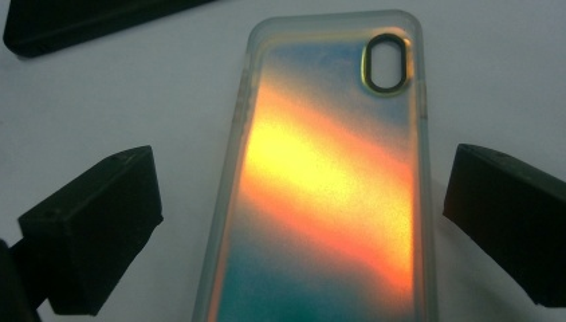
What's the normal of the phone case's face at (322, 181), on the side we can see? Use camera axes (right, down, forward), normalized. (-0.16, -0.37, -0.92)
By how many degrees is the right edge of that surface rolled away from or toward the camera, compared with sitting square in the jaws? Toward by 10°.
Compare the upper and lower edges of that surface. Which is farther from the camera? Upper.
